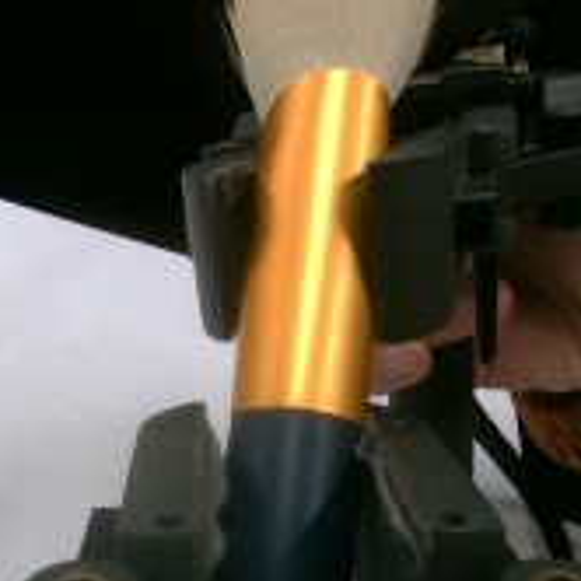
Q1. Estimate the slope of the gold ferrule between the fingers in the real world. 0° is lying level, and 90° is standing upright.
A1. 43 degrees

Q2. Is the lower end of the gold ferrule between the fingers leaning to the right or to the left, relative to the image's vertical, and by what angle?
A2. To the left by 5 degrees

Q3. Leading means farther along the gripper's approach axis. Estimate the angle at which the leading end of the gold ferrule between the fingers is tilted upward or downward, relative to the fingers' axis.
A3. Upward by 55 degrees

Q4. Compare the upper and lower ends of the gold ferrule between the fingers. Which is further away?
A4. The upper end

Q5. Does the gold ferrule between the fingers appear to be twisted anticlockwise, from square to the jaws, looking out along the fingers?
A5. No

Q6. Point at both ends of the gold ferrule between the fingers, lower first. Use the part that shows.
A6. <293, 416> and <323, 71>

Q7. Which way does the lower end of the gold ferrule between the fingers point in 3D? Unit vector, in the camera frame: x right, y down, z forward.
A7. (-0.08, 0.88, -0.46)

